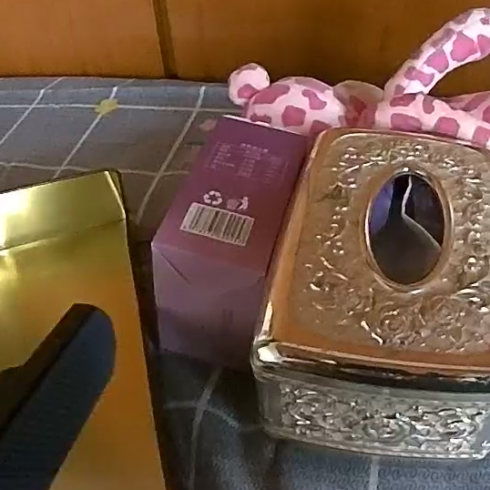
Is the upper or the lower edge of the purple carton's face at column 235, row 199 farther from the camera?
Upper

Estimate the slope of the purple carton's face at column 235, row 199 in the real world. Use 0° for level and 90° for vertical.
11°

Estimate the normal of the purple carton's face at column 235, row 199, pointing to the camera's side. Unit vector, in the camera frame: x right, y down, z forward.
[0.07, -0.66, -0.75]

